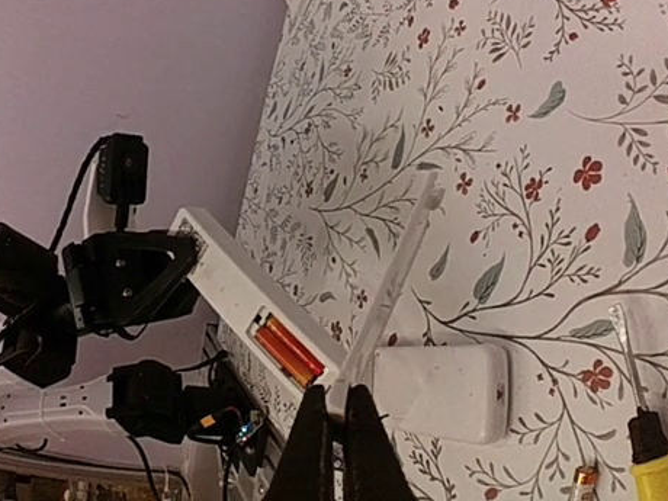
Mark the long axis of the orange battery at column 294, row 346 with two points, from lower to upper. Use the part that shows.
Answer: column 322, row 373 and column 268, row 318
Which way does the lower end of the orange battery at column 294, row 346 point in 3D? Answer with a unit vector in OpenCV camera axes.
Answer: (0.70, 0.63, -0.34)
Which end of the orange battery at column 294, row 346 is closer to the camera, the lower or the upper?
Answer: lower
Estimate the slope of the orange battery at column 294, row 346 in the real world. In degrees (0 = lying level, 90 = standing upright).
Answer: 33°
